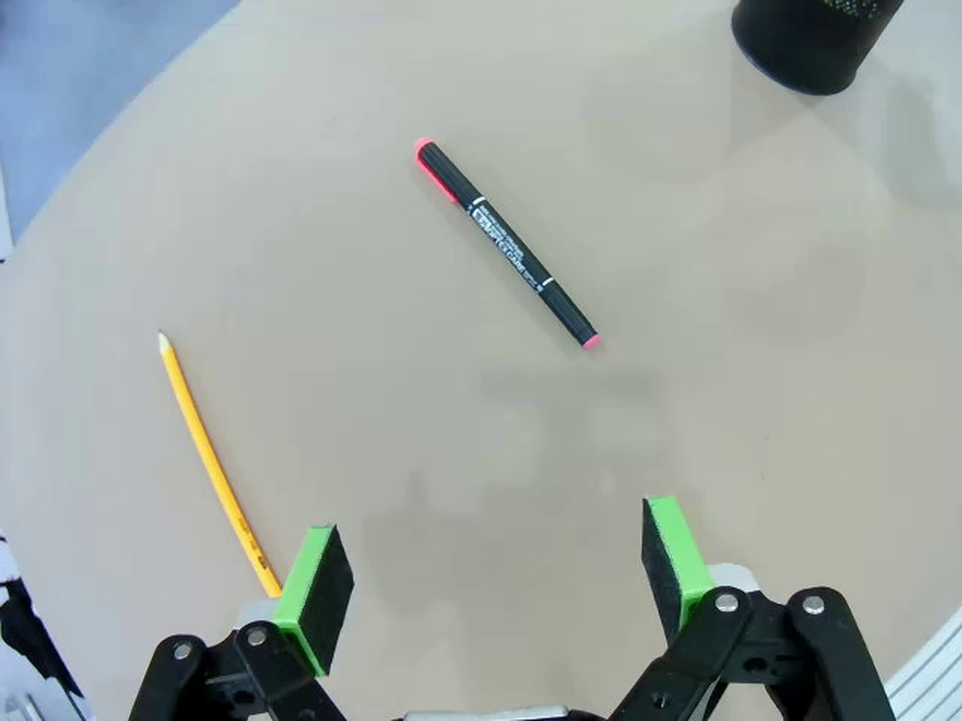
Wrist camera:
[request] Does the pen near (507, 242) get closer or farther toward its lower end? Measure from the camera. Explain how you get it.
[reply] Ends: lower (594, 344); upper (417, 142)
Axis, upper to lower (right, down, forward): x=0.61, y=0.77, z=-0.19
Result: Closer.
